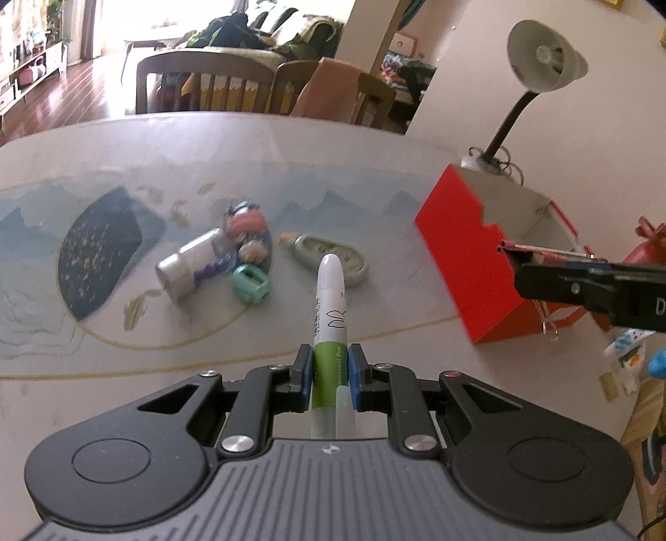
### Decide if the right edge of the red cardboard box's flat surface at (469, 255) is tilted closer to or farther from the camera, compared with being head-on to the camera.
closer to the camera

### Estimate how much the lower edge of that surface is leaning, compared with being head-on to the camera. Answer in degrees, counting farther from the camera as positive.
-5

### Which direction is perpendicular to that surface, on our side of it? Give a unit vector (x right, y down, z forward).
[-0.93, -0.03, -0.37]

